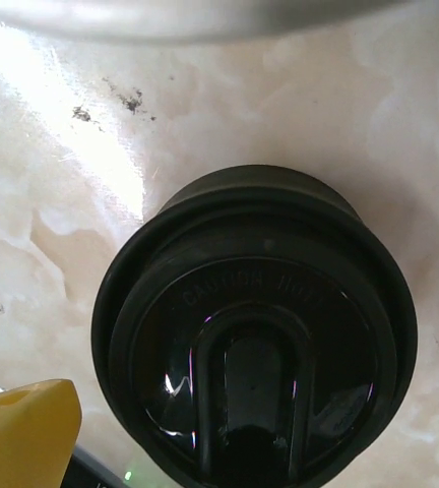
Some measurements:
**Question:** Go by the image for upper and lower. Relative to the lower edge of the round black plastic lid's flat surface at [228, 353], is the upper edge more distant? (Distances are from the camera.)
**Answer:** no

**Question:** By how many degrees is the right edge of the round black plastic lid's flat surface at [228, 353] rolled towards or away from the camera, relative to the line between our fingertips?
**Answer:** towards the camera by 1 degree

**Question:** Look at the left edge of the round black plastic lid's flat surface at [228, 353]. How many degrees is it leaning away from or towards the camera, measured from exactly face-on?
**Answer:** away from the camera by 7 degrees

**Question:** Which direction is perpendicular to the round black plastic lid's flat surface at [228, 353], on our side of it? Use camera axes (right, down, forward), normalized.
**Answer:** x=-0.14, y=0.19, z=-0.97

